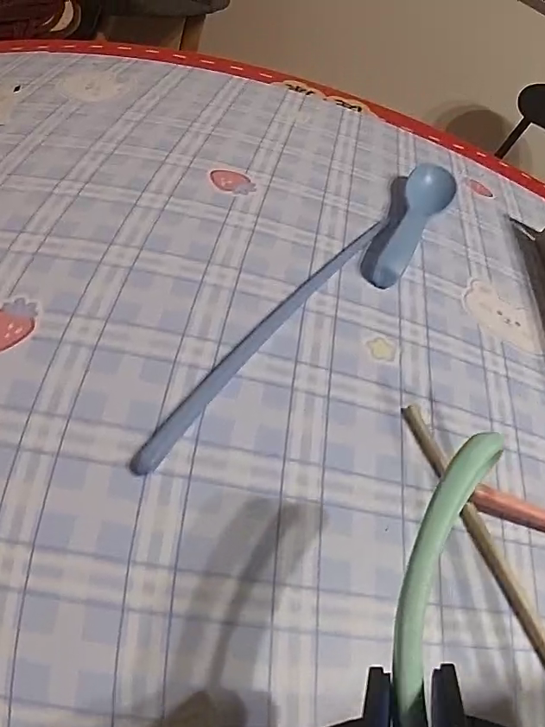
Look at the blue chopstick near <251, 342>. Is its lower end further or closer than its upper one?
closer
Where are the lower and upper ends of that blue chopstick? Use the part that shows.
<135, 474> and <382, 224>
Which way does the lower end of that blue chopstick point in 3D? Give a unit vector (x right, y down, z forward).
(-0.50, 0.57, -0.66)
